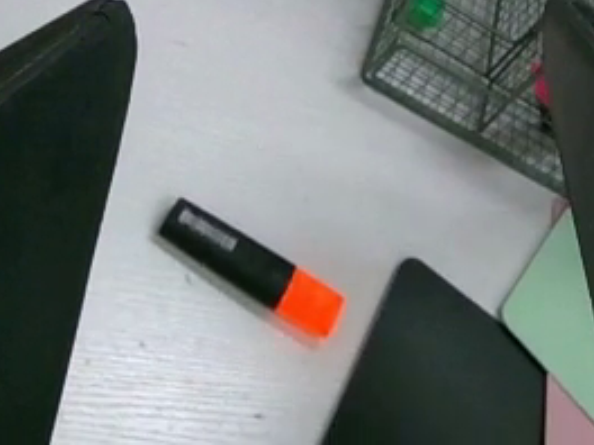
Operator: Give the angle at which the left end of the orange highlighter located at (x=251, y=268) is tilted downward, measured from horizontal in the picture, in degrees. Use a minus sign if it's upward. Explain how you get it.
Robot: Ends: left (x=166, y=215); right (x=337, y=321)
Result: -32
